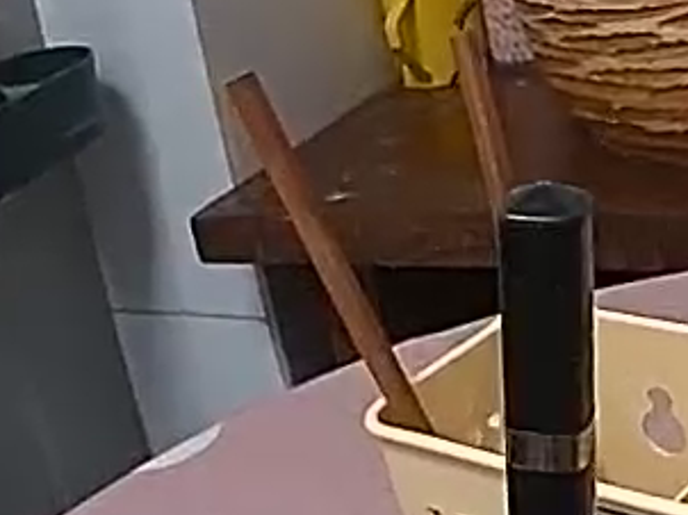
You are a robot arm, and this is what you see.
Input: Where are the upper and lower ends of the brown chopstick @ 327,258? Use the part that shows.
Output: 236,76 and 421,439
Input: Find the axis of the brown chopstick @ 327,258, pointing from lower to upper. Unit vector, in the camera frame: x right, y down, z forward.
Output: (-0.45, -0.88, -0.13)
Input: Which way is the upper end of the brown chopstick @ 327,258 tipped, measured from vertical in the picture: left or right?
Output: Left
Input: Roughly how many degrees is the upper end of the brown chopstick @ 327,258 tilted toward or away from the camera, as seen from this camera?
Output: Toward by 8°
